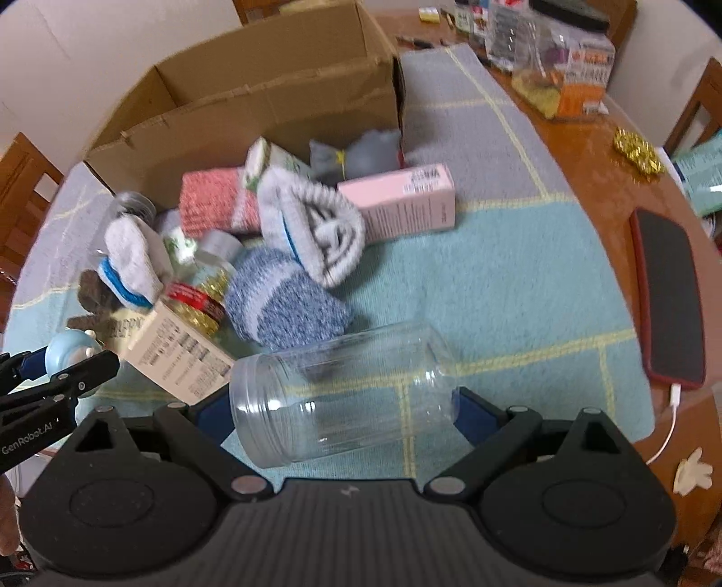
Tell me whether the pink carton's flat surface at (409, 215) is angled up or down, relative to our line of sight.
down
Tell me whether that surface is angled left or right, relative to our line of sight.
right
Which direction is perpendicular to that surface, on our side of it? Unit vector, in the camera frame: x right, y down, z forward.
[0.14, 0.81, -0.57]
